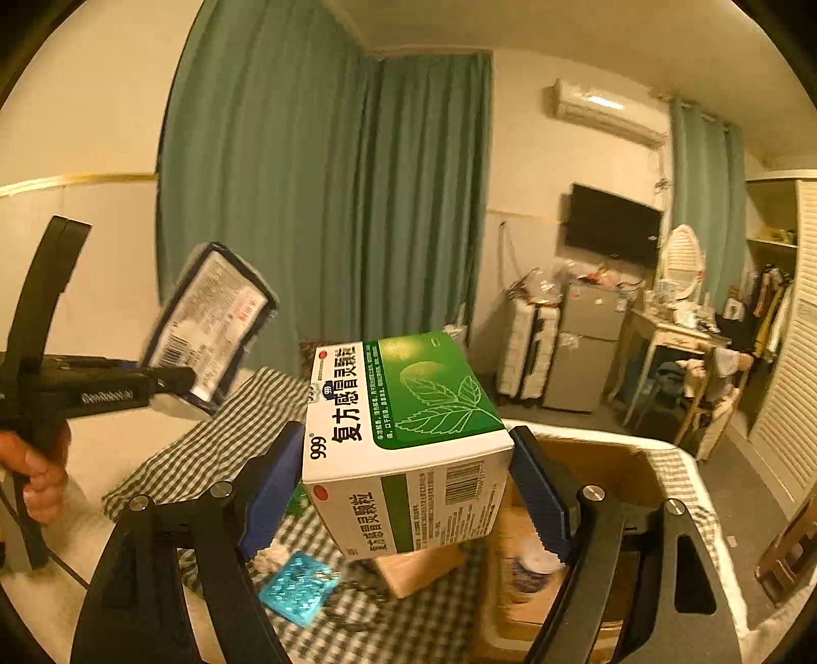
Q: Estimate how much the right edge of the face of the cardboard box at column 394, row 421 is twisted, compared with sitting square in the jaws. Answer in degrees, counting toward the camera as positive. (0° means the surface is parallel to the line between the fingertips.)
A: 3
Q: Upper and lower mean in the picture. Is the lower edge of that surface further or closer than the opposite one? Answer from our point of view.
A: closer
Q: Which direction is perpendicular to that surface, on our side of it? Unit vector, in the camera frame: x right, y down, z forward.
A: [-0.05, -0.87, -0.49]
